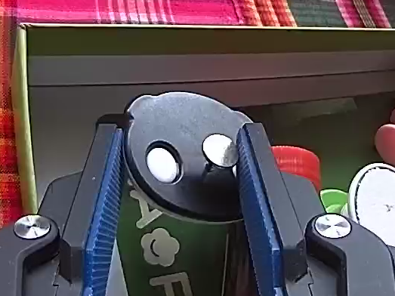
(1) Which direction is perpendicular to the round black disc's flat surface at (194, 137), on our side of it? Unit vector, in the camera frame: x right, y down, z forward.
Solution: (0.36, -0.42, -0.83)
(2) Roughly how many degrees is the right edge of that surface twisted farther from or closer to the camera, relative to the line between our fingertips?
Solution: Farther by 18°
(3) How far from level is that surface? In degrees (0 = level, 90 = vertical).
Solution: 4°
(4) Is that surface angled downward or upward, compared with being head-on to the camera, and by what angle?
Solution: Up by 28°
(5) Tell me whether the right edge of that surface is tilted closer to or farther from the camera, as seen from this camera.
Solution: Farther
